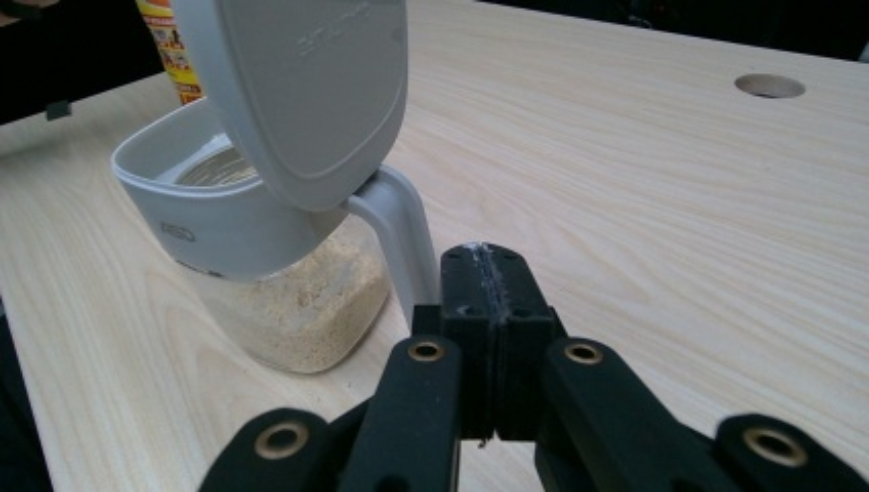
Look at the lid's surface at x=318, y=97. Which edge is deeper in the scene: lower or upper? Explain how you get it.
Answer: Normal (right, down, forward): x=0.90, y=0.27, z=-0.35
Result: lower
